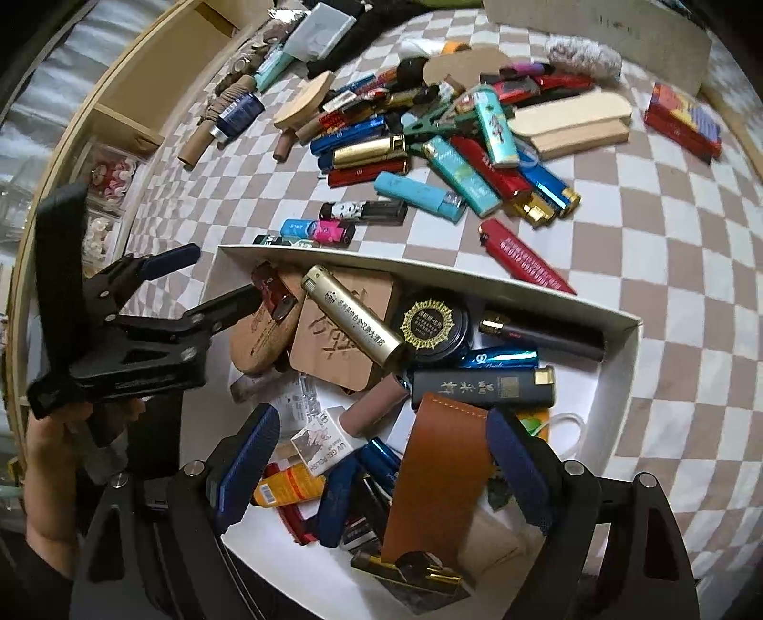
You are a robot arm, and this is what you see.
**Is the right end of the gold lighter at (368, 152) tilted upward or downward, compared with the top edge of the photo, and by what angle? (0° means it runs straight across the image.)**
Up by 13°.

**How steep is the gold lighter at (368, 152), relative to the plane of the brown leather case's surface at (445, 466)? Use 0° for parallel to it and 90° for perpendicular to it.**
13°.

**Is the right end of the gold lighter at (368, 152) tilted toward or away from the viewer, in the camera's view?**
Toward.

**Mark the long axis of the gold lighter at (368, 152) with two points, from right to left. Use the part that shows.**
(406, 145) and (332, 161)

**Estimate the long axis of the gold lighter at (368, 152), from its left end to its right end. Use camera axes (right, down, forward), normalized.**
[0.89, 0.04, -0.45]

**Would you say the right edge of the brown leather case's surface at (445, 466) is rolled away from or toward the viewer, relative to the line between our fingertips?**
Toward.

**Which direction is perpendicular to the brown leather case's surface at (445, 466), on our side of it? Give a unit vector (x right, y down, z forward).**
[-0.23, -0.01, -0.97]

